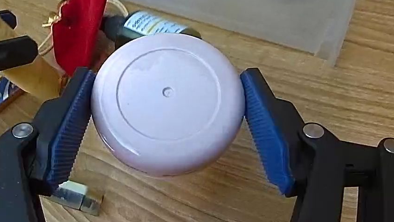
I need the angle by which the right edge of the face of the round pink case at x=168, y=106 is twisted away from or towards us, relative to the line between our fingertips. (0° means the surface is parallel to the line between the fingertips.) towards by 1 degree
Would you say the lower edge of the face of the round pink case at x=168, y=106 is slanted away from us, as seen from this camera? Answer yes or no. no
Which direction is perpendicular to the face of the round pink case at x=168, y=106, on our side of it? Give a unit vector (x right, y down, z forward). x=0.09, y=-0.23, z=-0.97
